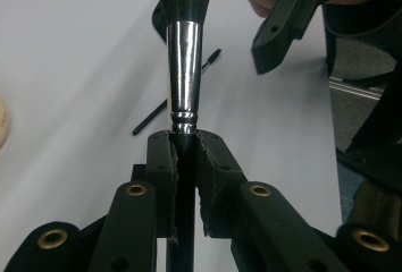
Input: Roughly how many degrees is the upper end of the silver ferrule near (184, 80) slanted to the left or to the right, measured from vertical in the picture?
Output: 2° right
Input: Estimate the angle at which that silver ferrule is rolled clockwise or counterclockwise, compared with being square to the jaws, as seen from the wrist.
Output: 2° CW
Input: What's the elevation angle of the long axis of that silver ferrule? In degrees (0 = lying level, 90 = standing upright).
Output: 34°
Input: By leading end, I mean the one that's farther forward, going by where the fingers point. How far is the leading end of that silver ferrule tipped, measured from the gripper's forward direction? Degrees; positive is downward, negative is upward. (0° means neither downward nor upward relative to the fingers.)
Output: -72
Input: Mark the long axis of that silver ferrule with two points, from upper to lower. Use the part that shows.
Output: (186, 22) and (182, 133)
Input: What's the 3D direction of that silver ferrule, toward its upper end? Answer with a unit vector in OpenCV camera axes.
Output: [0.03, -1.00, 0.01]
